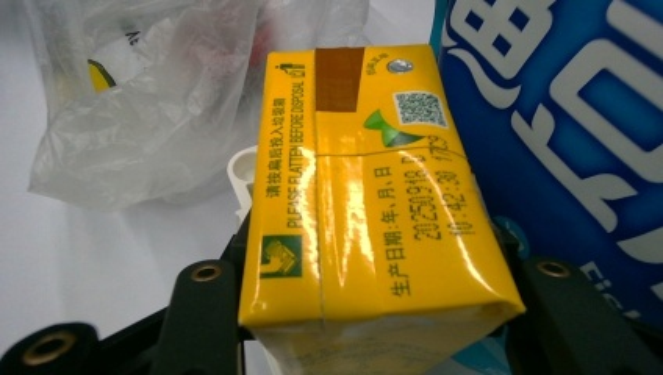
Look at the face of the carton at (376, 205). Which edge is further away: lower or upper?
upper
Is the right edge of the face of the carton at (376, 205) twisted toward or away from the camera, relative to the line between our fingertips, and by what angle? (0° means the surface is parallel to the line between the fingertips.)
toward by 4 deg
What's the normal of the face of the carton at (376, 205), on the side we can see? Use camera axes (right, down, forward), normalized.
(-0.06, -0.54, -0.84)
